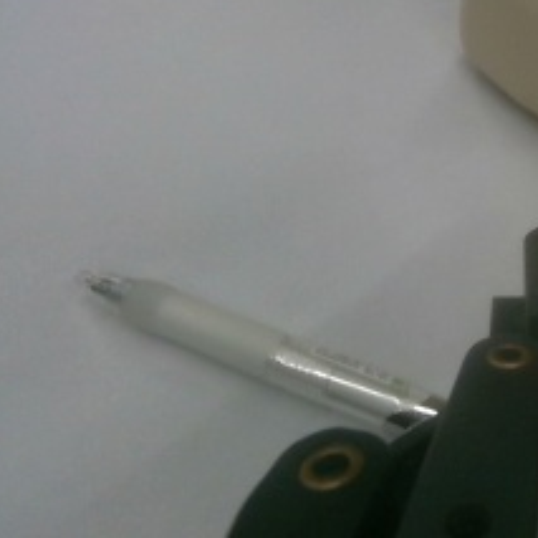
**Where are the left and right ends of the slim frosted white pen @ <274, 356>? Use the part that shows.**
<81, 277> and <436, 422>

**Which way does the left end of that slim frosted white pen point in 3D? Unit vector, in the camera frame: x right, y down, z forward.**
[-0.83, -0.37, 0.41]

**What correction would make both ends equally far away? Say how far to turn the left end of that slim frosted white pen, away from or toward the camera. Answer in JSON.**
{"turn": "toward", "degrees": 22}

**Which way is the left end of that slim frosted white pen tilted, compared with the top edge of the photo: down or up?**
Up

